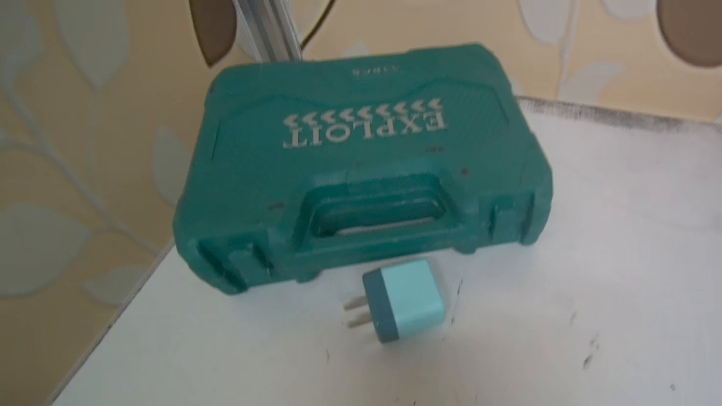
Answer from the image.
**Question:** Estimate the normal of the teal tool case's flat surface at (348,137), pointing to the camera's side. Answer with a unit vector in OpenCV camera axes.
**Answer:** [-0.20, -0.70, -0.69]

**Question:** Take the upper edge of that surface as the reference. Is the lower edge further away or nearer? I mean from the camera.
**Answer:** nearer

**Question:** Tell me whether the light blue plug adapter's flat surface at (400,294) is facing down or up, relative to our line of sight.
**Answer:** up

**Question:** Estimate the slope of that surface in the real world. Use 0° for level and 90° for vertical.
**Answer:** 5 deg

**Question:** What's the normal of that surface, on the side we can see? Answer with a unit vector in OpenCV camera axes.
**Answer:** [-0.15, -0.66, -0.74]

